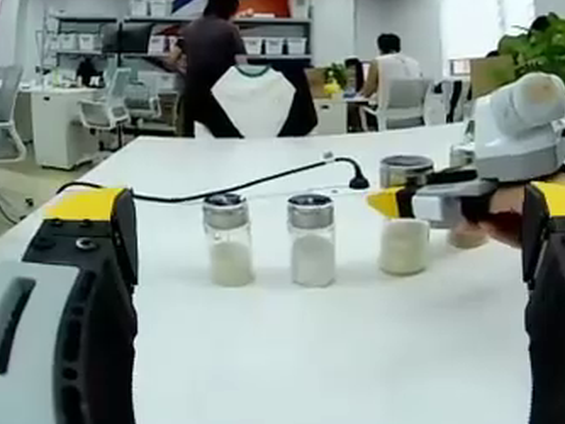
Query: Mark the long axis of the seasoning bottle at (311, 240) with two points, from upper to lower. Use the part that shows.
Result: (309, 193) and (314, 286)
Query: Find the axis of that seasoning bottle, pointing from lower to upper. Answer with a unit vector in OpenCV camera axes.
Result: (-0.04, -0.94, -0.33)
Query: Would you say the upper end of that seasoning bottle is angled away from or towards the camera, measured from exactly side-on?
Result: Towards the camera.
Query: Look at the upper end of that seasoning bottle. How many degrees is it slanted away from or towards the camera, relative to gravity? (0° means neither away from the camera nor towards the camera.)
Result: Away from the camera by 3 degrees.
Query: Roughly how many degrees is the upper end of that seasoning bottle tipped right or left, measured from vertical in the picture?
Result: Left by 3 degrees.
